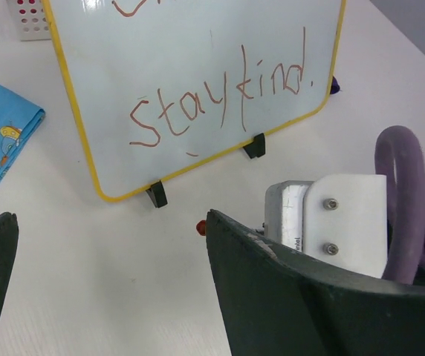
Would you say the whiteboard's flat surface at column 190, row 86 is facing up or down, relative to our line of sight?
down
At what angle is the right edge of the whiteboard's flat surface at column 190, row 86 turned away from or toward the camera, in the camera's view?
37° away
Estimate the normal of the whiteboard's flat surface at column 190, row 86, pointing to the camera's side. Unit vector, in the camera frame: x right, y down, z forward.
[0.62, 0.43, -0.65]
